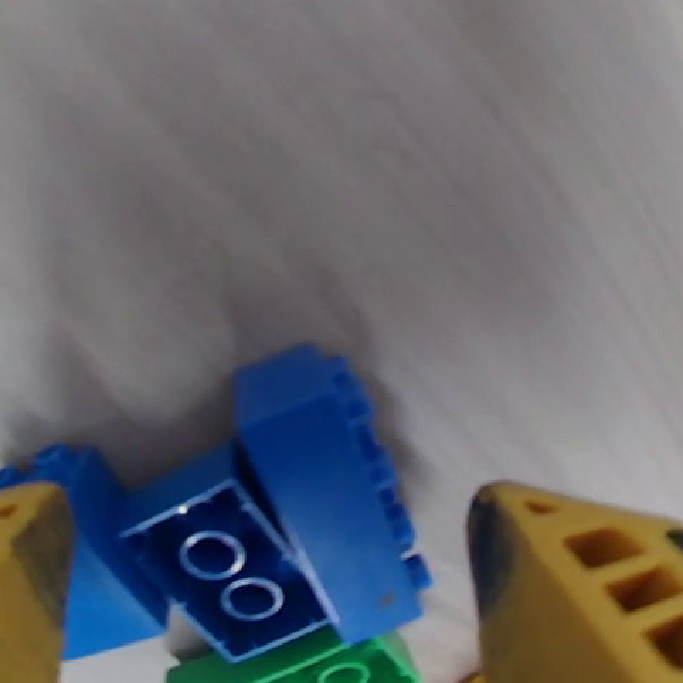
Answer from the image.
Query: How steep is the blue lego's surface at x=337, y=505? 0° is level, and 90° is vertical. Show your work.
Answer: Normal (right, down, forward): x=0.21, y=0.25, z=-0.95
Up: x=0.19, y=0.28, z=-0.94
Result: 2 degrees
